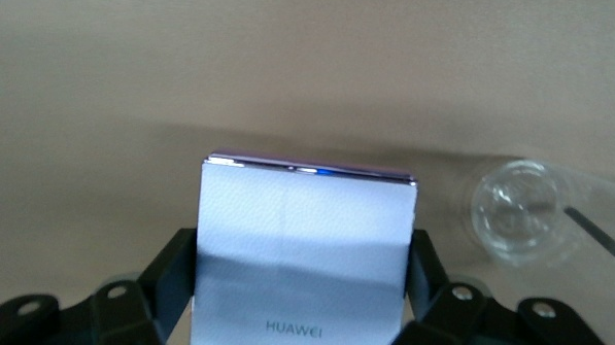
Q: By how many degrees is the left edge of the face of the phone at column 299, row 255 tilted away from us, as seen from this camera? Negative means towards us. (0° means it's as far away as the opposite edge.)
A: 7
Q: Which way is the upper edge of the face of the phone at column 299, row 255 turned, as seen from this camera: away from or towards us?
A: towards us
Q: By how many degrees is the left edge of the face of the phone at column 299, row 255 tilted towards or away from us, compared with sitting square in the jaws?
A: 3 degrees away from us
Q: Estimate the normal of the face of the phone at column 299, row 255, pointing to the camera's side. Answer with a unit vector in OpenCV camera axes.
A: x=-0.10, y=0.22, z=-0.97
